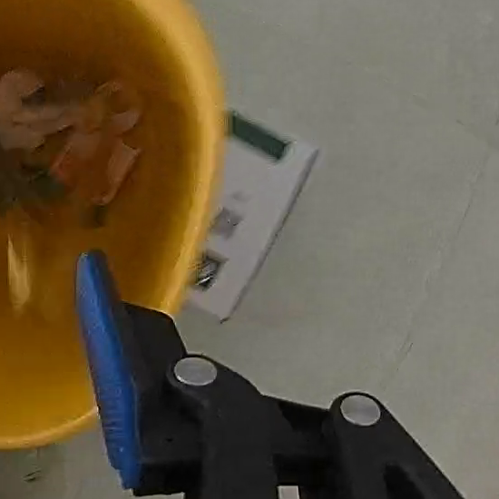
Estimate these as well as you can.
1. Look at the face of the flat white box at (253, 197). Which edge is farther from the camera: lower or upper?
Lower.
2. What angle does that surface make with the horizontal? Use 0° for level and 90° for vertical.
7 degrees.
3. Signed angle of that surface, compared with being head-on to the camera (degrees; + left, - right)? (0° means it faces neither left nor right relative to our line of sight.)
-16
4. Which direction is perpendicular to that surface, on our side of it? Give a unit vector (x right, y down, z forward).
[0.26, 0.24, -0.94]
